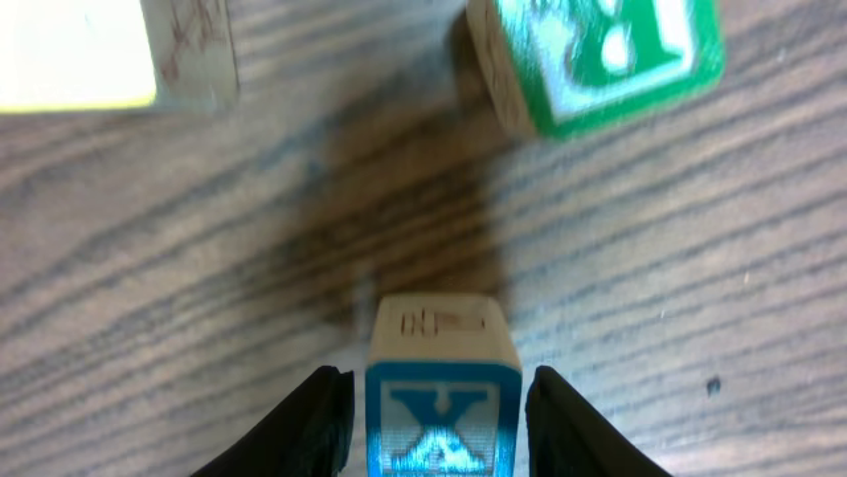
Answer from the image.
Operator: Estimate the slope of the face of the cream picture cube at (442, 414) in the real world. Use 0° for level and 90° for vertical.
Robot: 7°.
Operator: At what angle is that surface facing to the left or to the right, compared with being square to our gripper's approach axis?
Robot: 0°.
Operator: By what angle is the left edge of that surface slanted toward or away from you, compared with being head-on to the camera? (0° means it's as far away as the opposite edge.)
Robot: 2° toward.
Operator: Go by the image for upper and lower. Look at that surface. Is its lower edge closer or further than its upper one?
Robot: Further.
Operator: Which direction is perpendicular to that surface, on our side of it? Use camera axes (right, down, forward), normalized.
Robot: [-0.01, 0.18, -0.98]
